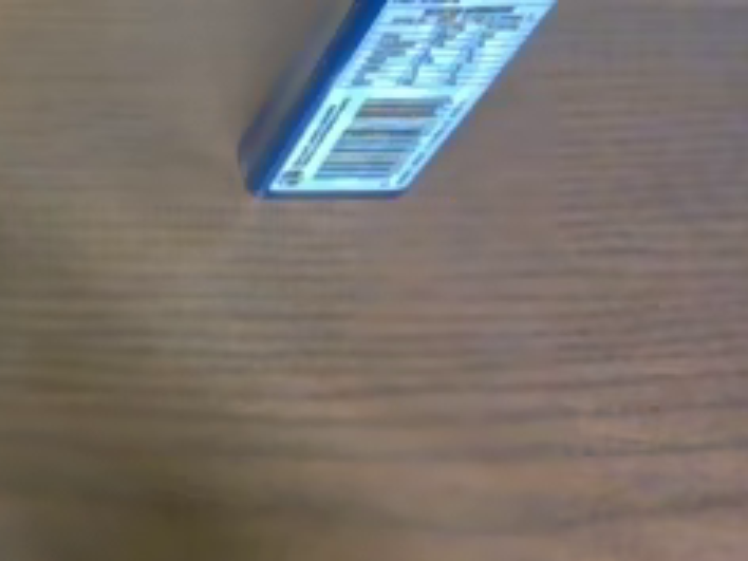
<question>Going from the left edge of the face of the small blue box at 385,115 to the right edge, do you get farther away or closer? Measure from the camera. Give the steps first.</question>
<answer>Normal (right, down, forward): [0.23, 0.83, -0.51]
Result: Farther away</answer>
